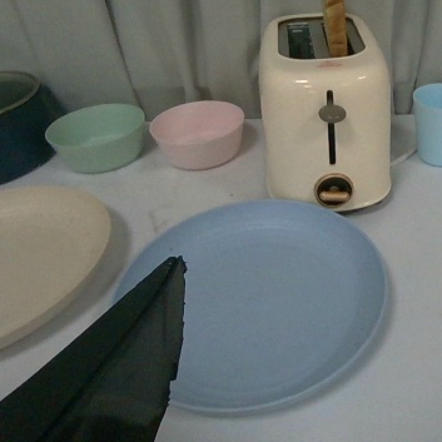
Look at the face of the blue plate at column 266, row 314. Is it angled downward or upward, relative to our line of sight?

up

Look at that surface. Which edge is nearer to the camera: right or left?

right

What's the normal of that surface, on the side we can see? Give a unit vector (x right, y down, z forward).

[-0.16, -0.78, -0.61]

